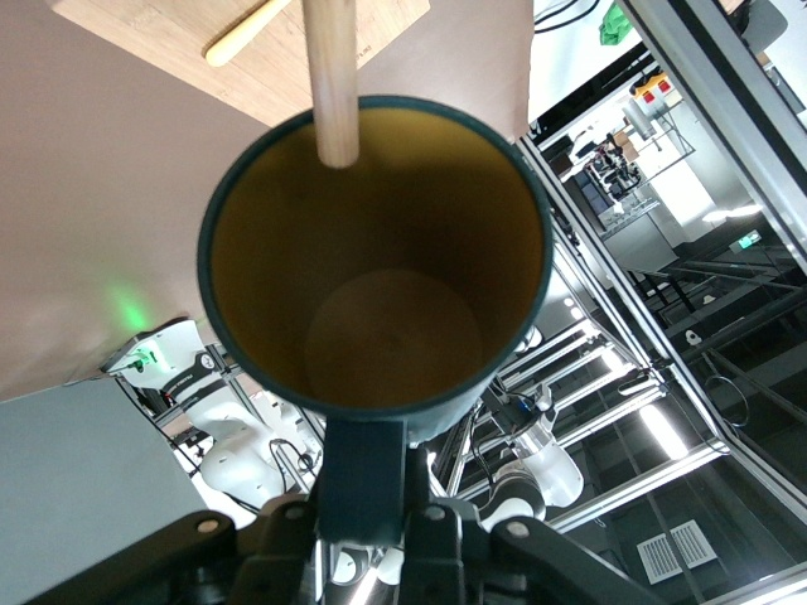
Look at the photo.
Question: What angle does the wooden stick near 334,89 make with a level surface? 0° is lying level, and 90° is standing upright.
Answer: 13 degrees

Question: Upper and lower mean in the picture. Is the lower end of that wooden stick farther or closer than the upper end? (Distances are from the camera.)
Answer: farther

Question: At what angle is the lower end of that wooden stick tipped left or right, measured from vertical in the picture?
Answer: right by 5 degrees

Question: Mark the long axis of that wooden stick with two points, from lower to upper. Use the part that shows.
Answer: 341,168 and 326,0

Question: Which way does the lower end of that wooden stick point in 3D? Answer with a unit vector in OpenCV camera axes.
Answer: x=-0.06, y=0.37, z=0.93

